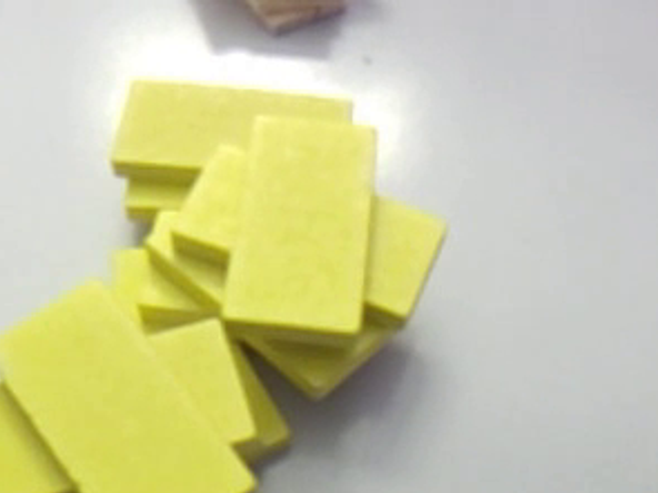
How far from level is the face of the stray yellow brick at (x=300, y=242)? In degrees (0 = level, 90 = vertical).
2 deg.

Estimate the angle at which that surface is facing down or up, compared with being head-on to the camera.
Up by 34 deg.

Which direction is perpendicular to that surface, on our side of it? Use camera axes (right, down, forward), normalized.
x=0.05, y=-0.55, z=-0.83

